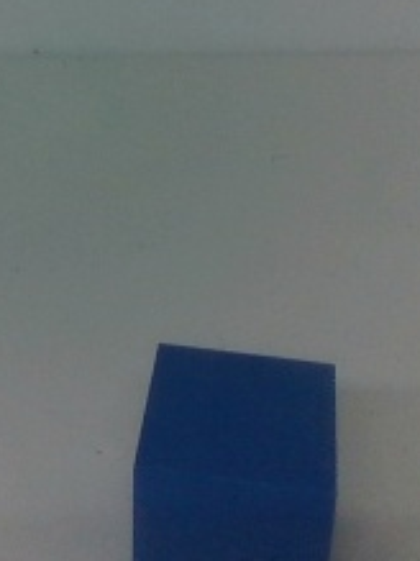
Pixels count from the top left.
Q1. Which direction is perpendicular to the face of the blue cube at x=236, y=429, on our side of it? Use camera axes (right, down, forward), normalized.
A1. x=0.06, y=-0.81, z=-0.58

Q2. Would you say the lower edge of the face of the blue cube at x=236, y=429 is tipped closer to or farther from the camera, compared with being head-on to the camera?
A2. closer

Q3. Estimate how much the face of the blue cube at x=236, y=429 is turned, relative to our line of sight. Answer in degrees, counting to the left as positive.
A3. -7

